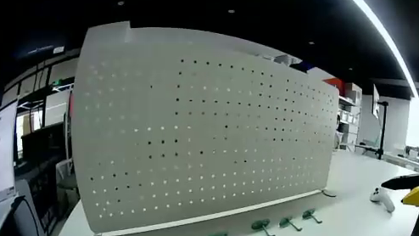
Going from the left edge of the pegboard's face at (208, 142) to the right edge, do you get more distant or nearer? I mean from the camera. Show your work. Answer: Normal (right, down, forward): (0.31, 0.01, -0.95)
Result: More distant
